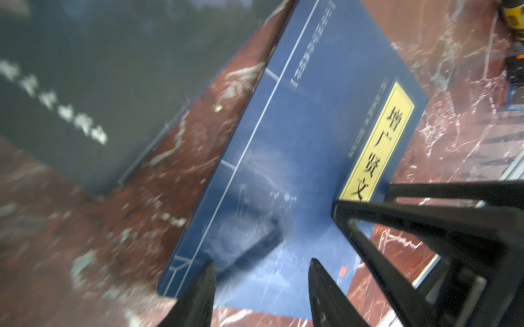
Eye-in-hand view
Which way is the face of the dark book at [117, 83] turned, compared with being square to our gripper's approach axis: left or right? Right
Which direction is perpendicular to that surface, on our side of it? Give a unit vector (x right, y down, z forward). (0.40, 0.18, -0.90)
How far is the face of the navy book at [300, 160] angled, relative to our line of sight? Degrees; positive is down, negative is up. 10
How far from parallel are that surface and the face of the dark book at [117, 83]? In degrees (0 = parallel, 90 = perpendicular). 2 degrees
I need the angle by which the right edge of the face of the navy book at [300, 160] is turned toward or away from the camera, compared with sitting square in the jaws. 22 degrees away
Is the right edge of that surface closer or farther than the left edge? Farther
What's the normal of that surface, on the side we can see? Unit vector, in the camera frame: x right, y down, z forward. (0.38, 0.15, -0.91)
